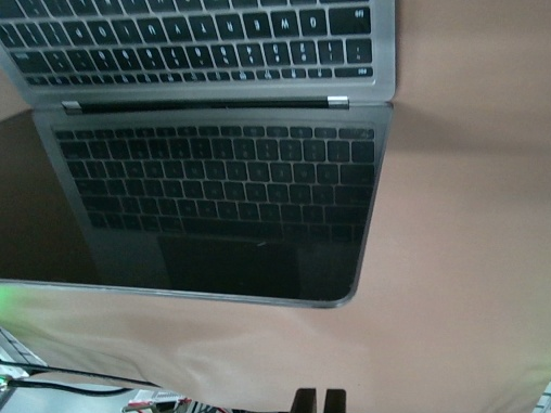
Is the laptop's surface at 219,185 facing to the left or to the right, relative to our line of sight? left
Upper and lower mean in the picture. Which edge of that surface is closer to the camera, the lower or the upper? lower
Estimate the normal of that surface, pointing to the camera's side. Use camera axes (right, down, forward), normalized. (-0.18, -0.82, -0.54)
